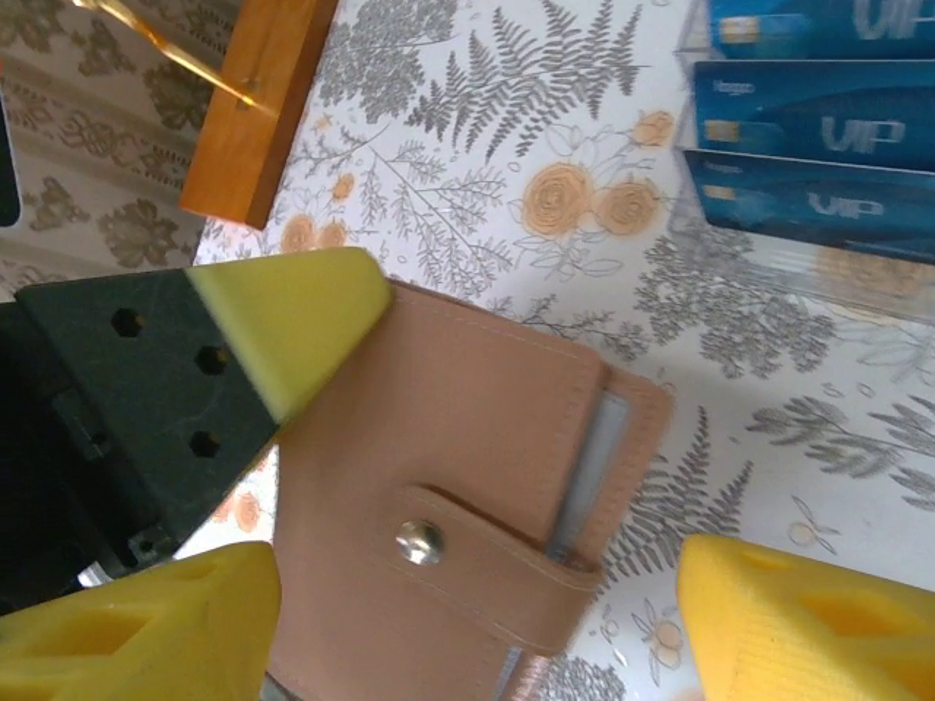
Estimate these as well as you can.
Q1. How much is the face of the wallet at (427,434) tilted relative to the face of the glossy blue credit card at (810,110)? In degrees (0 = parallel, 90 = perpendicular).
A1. 58°

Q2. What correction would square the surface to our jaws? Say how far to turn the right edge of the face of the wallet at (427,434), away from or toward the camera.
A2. turn it 21° away from the camera

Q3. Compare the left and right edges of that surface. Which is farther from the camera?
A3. left

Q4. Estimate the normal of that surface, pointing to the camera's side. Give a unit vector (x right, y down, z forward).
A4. (-0.37, -0.01, -0.93)

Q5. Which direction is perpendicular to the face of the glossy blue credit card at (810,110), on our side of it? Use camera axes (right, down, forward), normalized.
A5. (-0.59, 0.72, -0.35)

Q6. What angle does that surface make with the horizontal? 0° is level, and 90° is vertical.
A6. 59°

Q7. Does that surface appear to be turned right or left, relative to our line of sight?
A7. left

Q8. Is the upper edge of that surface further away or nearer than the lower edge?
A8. nearer

